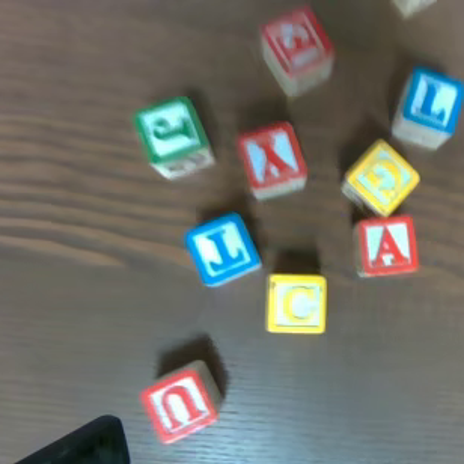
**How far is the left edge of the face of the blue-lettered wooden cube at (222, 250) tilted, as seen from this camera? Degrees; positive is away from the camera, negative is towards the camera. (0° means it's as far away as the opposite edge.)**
7

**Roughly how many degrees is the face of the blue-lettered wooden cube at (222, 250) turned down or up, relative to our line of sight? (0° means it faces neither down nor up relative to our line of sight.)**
4 deg up

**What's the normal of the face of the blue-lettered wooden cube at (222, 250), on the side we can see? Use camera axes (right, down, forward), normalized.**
(-0.11, -0.10, -0.99)

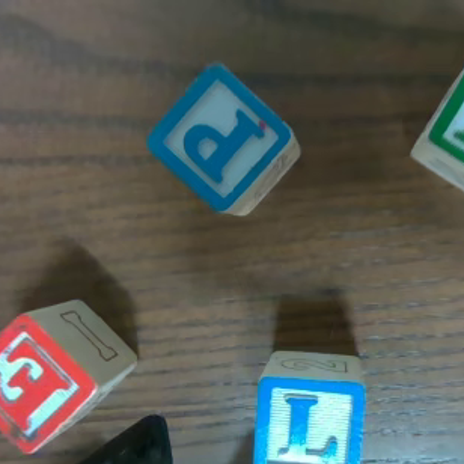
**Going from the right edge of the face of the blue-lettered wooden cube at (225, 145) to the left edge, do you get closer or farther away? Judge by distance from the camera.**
Farther away

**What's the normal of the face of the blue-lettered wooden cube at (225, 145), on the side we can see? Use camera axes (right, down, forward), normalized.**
(-0.21, 0.00, -0.98)

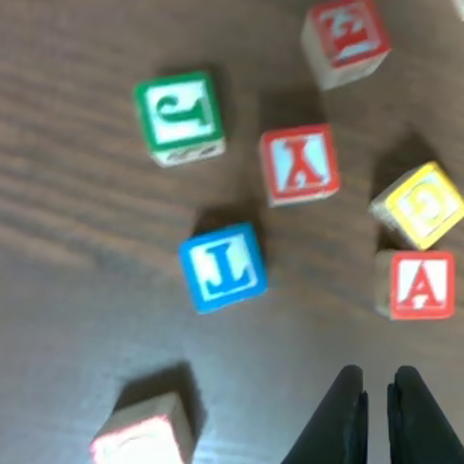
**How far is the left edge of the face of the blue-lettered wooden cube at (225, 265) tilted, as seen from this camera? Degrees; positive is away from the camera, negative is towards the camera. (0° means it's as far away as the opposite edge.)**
3

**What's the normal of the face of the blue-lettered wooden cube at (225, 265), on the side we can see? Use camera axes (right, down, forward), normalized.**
(-0.04, -0.02, -1.00)

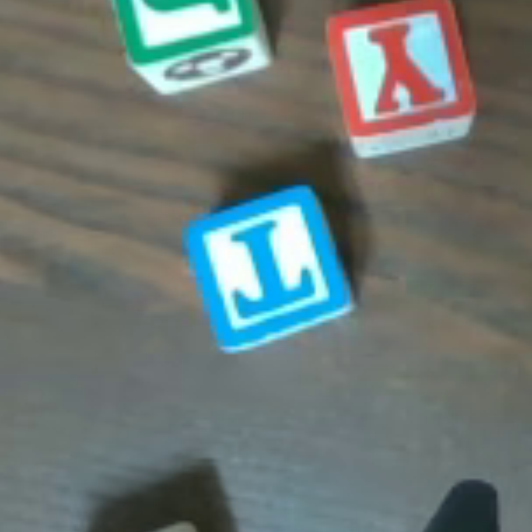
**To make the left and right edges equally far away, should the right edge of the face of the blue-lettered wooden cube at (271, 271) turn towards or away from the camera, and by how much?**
Turn it 7 deg away from the camera

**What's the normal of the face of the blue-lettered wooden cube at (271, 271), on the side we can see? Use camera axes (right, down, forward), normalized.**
(-0.12, -0.05, -0.99)

